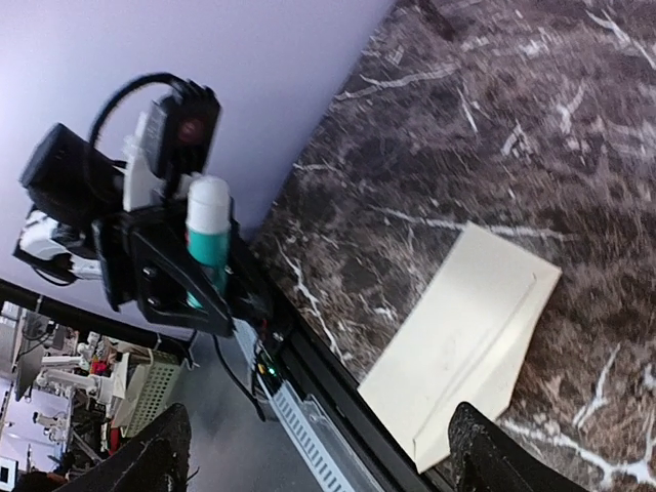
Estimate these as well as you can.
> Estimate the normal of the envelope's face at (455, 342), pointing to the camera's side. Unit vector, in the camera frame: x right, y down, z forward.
[-0.71, -0.37, -0.60]
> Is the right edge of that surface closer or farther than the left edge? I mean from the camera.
Closer
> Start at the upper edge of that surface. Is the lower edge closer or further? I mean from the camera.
Closer
